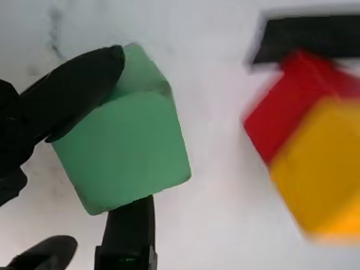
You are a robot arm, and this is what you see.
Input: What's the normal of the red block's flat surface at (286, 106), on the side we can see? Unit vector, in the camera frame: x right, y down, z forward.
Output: [-0.88, -0.28, -0.38]
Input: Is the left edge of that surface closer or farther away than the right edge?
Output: farther away
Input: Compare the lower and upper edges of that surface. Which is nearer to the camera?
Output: lower
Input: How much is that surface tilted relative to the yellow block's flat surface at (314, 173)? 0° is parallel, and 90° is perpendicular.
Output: 9 degrees
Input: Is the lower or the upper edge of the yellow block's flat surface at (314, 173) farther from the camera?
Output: upper
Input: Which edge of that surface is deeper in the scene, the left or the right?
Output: left
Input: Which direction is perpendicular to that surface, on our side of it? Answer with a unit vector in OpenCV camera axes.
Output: [-0.90, -0.12, -0.41]
